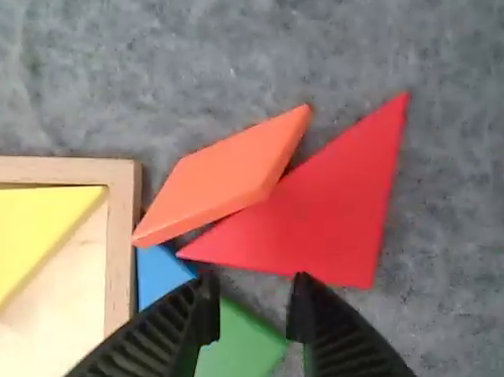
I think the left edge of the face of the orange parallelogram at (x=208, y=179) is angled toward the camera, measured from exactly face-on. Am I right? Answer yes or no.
no
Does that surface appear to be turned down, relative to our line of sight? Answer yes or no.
no
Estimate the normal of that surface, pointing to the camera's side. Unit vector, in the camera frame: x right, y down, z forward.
x=-0.37, y=-0.53, z=-0.77
